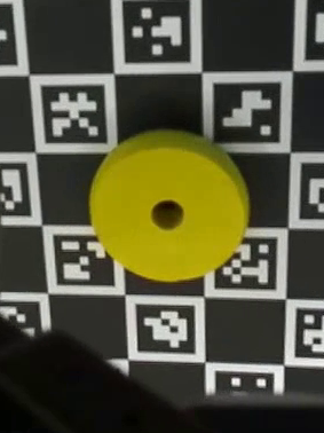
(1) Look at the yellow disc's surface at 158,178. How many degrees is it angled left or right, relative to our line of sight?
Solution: Left by 4 degrees
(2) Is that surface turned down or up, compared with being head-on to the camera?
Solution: Down
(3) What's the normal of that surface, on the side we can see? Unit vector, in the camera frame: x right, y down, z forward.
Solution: x=-0.07, y=0.48, z=-0.88
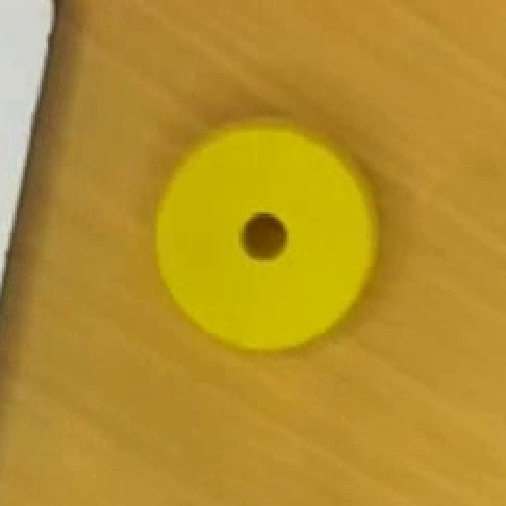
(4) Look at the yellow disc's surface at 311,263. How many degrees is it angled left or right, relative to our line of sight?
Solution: Left by 3 degrees
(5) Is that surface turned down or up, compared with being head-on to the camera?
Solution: Down
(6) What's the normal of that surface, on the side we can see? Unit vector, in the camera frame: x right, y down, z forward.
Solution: x=-0.08, y=0.18, z=-0.98
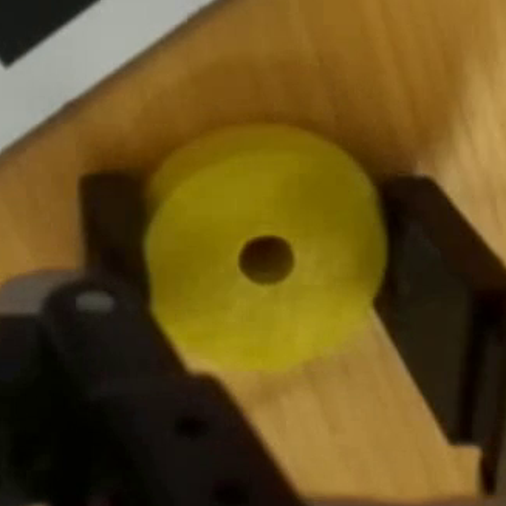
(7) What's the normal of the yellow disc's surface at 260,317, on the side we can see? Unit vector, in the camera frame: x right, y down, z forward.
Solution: x=0.23, y=0.38, z=-0.90
